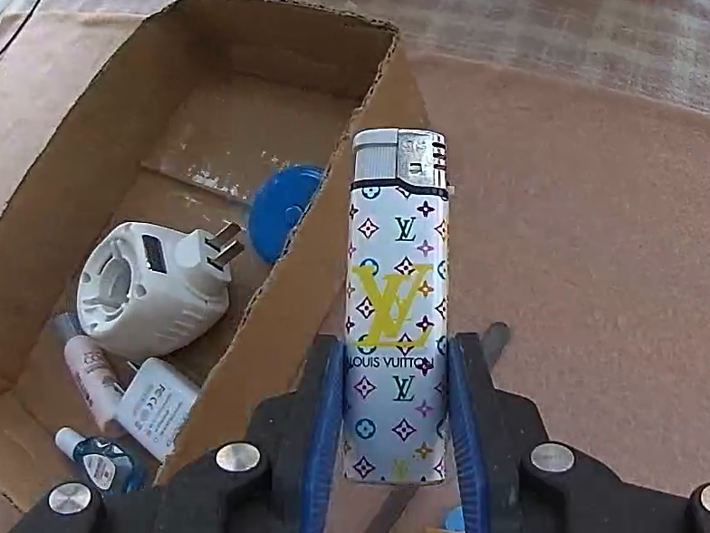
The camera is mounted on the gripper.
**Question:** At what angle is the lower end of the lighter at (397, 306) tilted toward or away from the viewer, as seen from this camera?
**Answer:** toward the viewer by 10°

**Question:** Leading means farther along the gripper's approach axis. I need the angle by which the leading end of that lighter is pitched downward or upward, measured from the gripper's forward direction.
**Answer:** upward by 56°

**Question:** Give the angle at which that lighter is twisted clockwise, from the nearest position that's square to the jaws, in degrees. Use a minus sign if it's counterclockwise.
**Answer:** 0

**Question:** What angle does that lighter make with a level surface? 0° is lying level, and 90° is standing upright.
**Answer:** 10°

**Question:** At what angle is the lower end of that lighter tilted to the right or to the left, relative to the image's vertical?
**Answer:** 0°

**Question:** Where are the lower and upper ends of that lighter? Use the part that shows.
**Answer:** (396, 483) and (397, 129)

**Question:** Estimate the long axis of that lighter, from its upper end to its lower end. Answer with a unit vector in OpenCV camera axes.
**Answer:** (-0.03, 0.97, -0.22)

